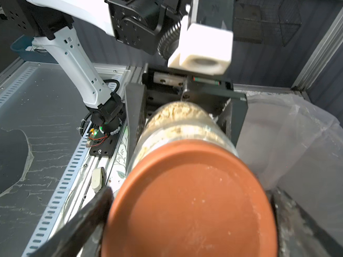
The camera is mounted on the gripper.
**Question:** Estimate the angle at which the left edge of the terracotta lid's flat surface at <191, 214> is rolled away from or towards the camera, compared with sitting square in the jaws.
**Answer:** 4° towards the camera

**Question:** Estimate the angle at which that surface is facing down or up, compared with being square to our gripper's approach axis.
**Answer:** 32° up

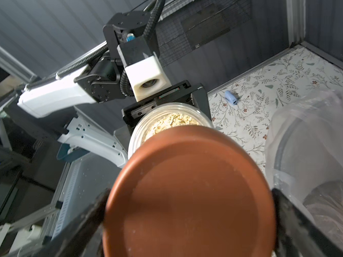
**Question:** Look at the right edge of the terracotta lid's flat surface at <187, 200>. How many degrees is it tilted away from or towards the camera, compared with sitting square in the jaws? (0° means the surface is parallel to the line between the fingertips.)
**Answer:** 1° away from the camera

